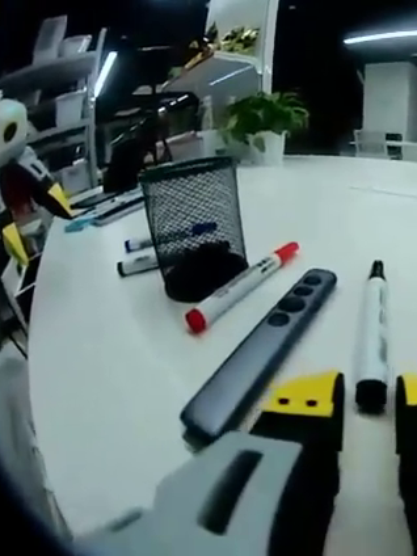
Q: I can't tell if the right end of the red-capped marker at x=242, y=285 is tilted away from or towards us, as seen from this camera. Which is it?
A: Away.
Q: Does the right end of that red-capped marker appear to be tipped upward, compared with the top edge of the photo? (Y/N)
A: Y
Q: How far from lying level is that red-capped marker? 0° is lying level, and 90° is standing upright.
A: 0 degrees.
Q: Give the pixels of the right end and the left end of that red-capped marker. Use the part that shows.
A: x=298, y=244 and x=188, y=327
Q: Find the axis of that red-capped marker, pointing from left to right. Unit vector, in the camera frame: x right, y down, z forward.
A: (0.73, -0.46, 0.51)
